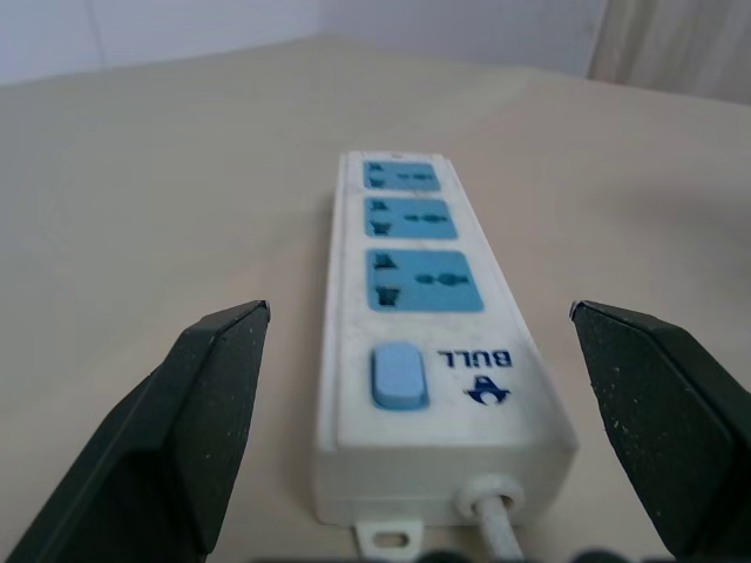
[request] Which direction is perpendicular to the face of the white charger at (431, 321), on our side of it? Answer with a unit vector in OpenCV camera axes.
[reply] [0.04, -0.82, -0.58]
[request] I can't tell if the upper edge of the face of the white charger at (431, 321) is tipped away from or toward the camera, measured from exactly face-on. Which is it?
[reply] away
